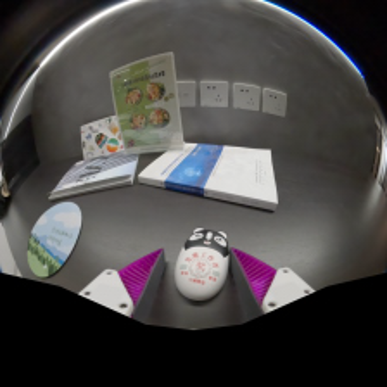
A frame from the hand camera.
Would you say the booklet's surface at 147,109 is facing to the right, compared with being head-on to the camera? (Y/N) N
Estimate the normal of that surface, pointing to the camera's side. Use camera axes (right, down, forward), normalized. (-0.12, 0.61, -0.79)
